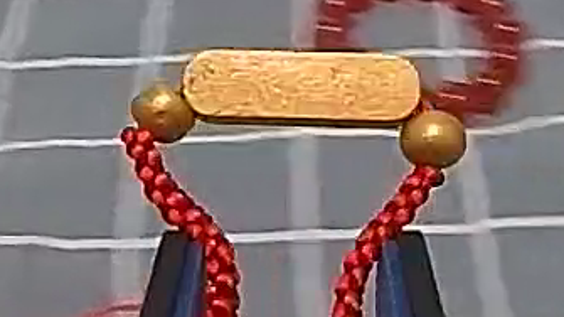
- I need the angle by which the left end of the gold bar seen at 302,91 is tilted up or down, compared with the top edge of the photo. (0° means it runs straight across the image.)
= 2° up
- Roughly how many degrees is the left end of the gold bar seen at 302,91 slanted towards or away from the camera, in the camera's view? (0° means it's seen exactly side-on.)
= 1° towards
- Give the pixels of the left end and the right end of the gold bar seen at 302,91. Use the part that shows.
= 180,86 and 423,95
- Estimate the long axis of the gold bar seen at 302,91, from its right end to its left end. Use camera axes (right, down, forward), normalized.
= [-1.00, -0.04, 0.00]
